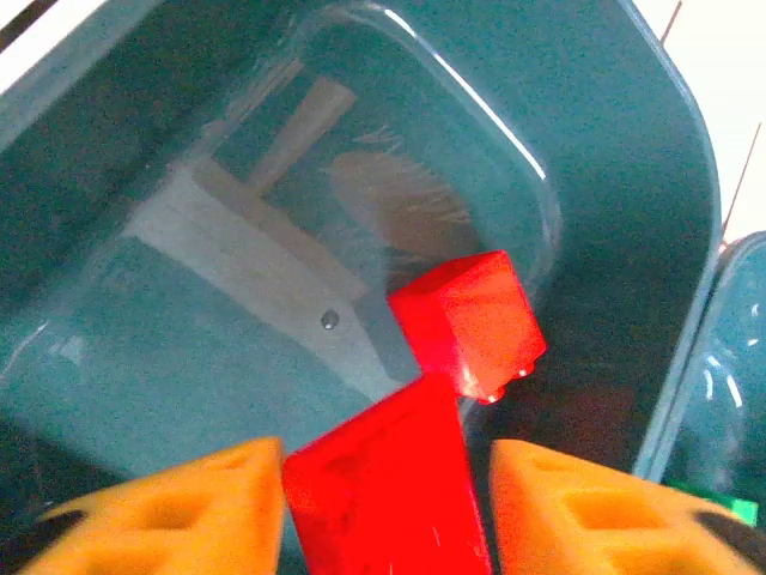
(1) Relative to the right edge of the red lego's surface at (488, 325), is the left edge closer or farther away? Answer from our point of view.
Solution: closer
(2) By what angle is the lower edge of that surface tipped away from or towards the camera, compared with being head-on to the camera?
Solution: 1 degree towards
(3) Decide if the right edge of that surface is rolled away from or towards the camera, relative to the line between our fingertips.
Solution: away
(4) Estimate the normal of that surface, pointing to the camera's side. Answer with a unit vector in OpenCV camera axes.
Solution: (0.43, -0.09, -0.90)
